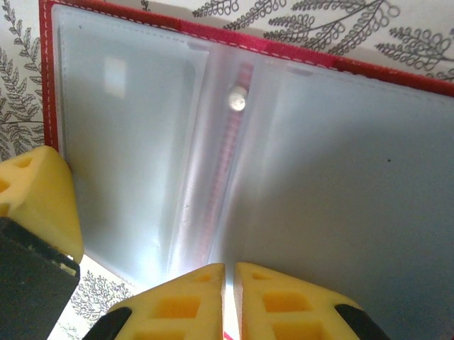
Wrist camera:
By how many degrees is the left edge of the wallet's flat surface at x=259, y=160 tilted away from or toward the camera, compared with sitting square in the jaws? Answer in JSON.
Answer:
{"direction": "away", "degrees": 25}
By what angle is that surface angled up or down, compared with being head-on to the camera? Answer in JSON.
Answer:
{"direction": "down", "degrees": 16}
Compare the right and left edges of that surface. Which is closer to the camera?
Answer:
right
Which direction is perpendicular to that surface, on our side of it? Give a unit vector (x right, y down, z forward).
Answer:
x=-0.42, y=0.29, z=-0.86
